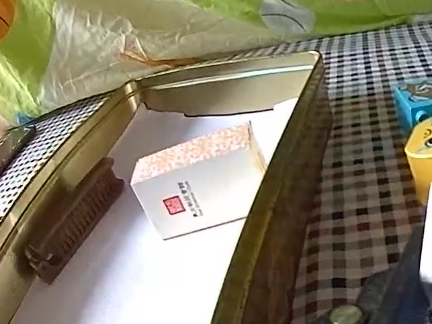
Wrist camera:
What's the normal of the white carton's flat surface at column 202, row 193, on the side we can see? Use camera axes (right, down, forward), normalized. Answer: [-0.09, 0.46, -0.88]
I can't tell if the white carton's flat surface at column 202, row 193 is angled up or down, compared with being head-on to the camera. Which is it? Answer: down
